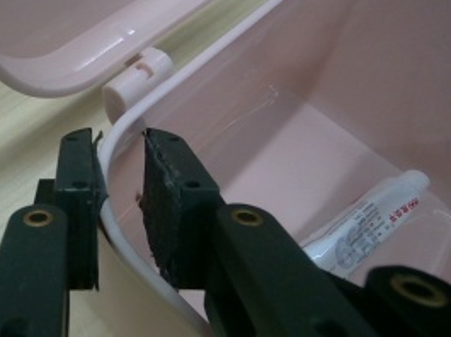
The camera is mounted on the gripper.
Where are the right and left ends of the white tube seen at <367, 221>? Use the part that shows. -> <421, 173> and <318, 266>
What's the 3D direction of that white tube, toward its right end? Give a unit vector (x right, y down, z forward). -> (0.68, -0.49, 0.55)
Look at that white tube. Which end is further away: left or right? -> the right end
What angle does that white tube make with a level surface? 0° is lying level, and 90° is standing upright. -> 2 degrees
